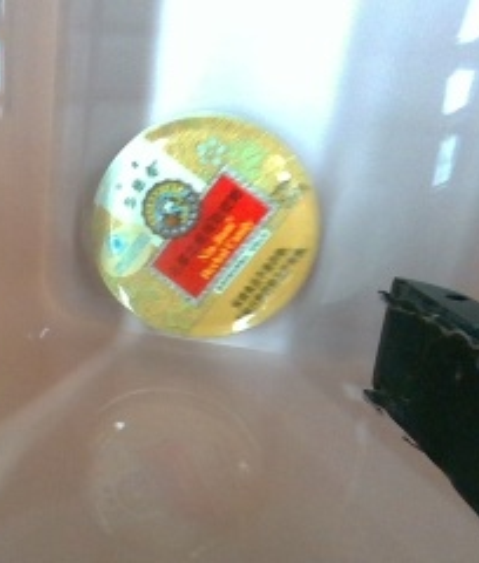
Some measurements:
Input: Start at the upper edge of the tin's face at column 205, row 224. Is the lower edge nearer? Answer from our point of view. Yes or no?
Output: No.
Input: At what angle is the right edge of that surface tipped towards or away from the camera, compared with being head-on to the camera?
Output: 1 degree away.
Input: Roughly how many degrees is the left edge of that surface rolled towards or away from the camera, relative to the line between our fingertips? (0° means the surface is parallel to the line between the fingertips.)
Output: 8 degrees away.
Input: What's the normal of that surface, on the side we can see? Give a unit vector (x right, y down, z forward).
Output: (0.08, 0.28, -0.96)
